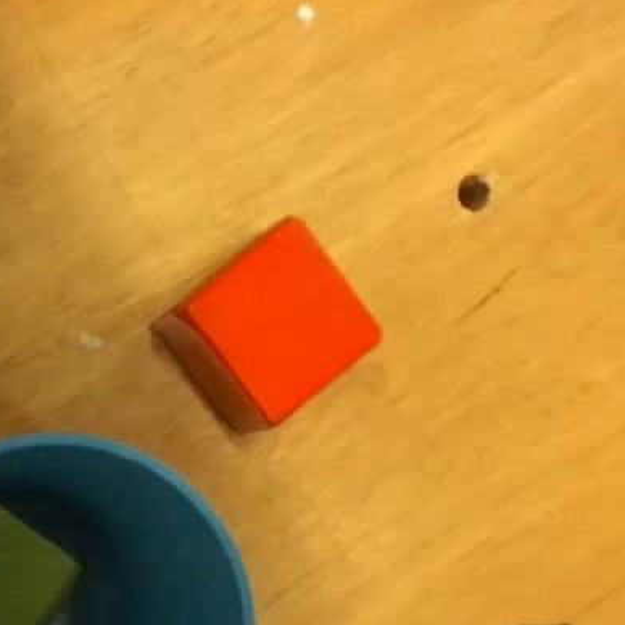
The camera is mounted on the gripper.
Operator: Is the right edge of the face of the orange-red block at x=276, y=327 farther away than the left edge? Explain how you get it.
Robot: Normal (right, down, forward): (0.34, -0.10, -0.93)
Result: yes
